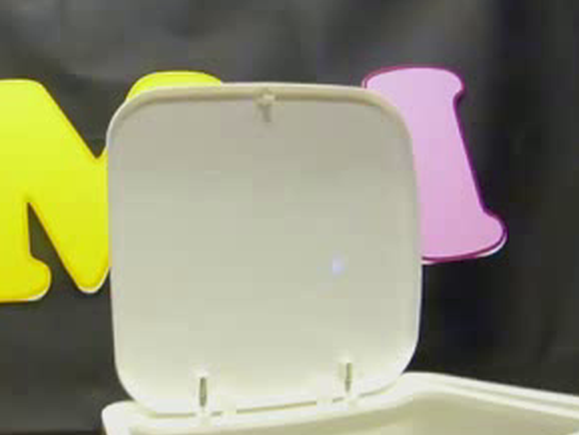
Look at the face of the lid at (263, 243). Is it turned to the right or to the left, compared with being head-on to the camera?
Right.
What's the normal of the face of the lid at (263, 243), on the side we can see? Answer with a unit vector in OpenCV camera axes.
(0.37, -0.02, -0.93)
